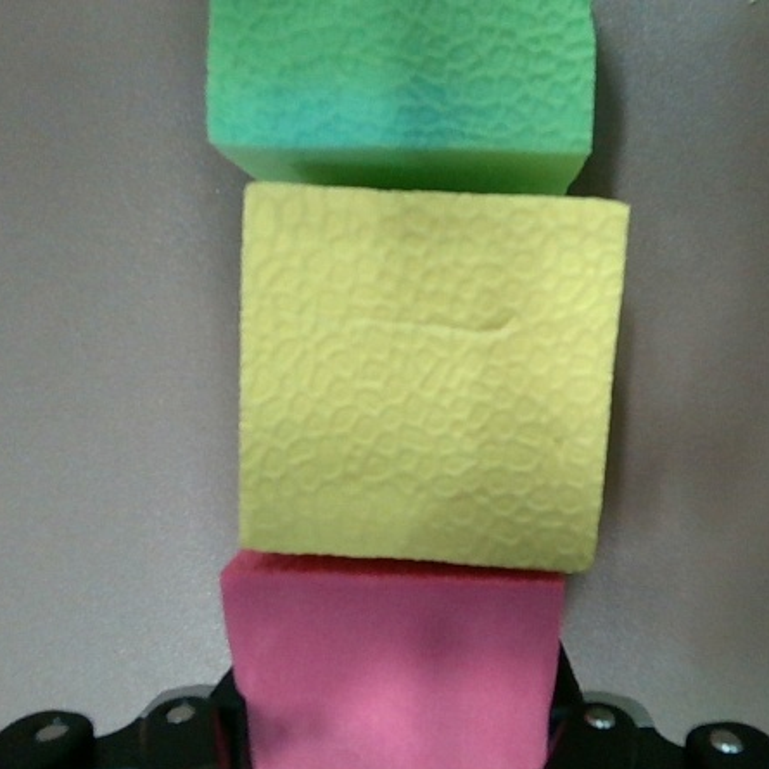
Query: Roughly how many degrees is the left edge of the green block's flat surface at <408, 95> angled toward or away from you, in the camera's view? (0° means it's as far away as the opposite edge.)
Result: 5° away
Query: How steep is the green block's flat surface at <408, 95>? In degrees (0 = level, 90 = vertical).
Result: 4°
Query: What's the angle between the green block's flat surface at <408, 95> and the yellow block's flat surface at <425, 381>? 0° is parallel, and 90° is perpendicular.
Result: 5°
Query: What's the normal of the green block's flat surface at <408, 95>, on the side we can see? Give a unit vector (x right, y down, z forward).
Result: [-0.12, 0.04, -0.99]
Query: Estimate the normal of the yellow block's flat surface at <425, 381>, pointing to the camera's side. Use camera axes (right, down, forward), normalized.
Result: [-0.04, 0.08, -1.00]
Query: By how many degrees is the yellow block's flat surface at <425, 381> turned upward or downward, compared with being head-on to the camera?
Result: 5° down
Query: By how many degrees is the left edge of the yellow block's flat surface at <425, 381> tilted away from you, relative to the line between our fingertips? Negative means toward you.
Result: -4
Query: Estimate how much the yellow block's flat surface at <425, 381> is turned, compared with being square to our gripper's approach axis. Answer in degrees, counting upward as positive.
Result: -3
